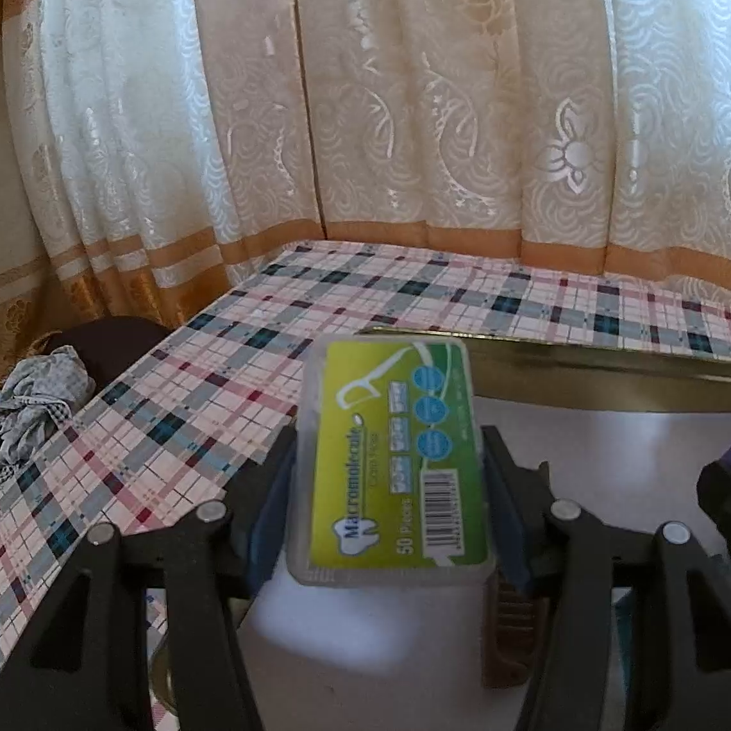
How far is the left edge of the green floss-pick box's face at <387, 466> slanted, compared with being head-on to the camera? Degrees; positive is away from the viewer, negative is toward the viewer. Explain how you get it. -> Normal (right, down, forward): [0.01, -0.58, -0.82]
Result: -3
